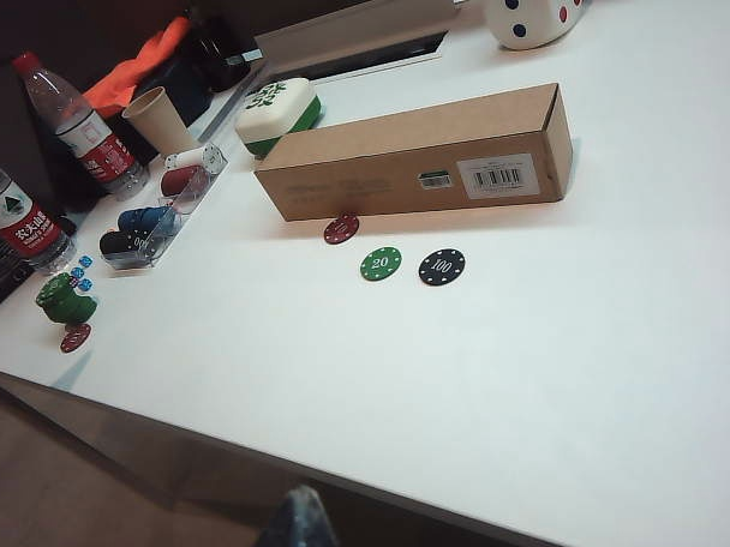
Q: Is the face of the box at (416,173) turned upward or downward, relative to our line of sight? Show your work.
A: Normal (right, down, forward): [-0.39, 0.71, -0.59]
Result: down
